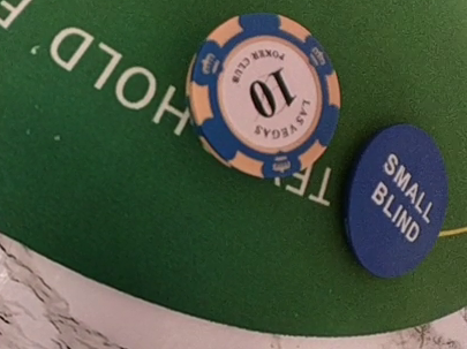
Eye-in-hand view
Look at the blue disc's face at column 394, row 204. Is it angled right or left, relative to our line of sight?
right
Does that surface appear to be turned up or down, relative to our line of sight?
down
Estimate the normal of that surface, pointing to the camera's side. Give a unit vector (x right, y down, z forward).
(0.37, 0.11, -0.92)
